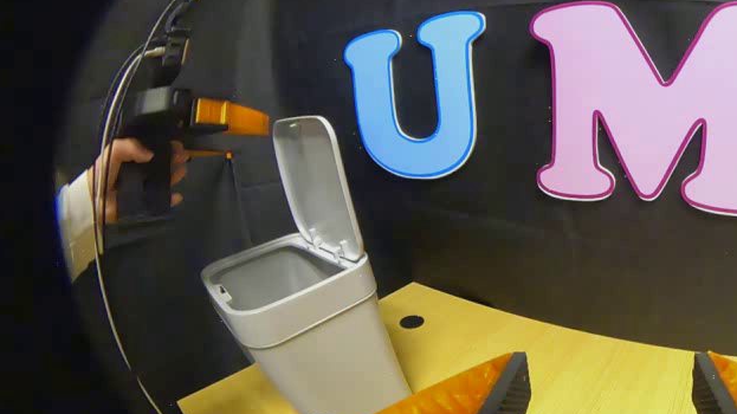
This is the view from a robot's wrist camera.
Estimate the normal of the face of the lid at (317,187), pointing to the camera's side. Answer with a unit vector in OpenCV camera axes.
(-0.80, 0.36, -0.49)

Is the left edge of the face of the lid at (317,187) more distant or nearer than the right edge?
More distant.

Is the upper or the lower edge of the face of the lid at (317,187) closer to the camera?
The upper edge.

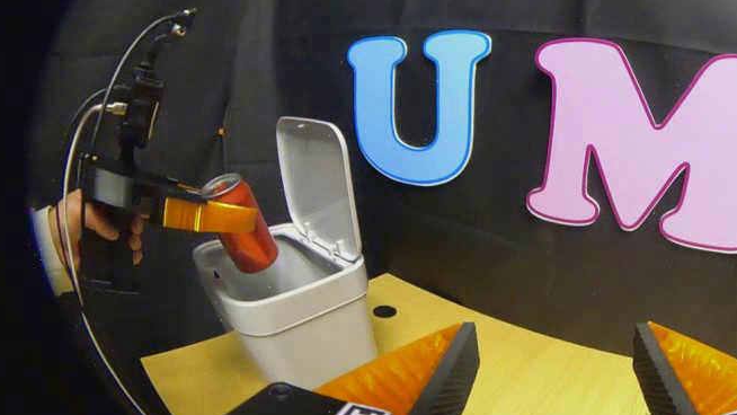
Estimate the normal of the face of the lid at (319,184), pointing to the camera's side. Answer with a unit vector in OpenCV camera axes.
(-0.79, 0.31, -0.53)

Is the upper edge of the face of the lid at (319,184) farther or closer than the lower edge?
Closer.

